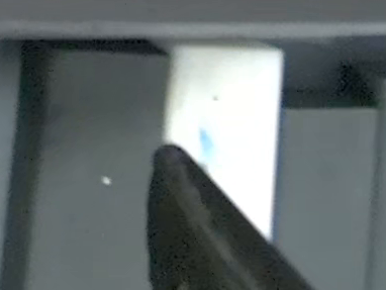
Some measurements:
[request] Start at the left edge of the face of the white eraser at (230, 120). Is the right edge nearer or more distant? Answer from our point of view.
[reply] more distant
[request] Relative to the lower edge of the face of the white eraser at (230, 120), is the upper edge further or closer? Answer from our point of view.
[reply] closer
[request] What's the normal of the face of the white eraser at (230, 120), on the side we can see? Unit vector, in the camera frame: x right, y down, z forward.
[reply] [0.57, 0.38, -0.73]
